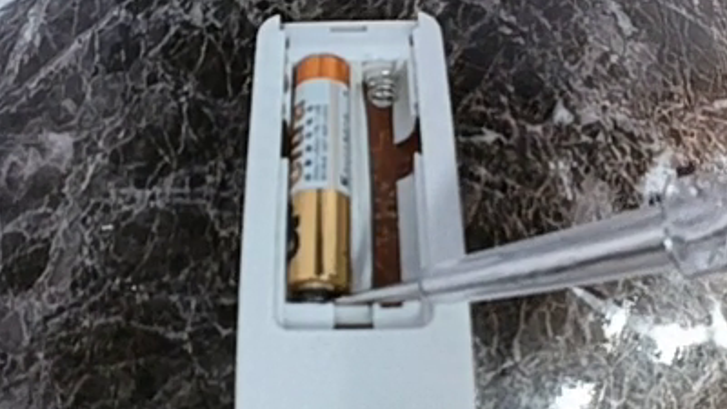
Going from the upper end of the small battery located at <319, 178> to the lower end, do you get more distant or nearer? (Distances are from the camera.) nearer
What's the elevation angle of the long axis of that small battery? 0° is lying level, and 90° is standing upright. 12°
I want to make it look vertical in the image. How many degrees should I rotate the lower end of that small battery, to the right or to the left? 0°
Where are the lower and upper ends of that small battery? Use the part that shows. <319, 300> and <319, 55>
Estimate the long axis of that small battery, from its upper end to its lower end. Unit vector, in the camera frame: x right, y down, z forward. x=0.03, y=0.92, z=-0.40
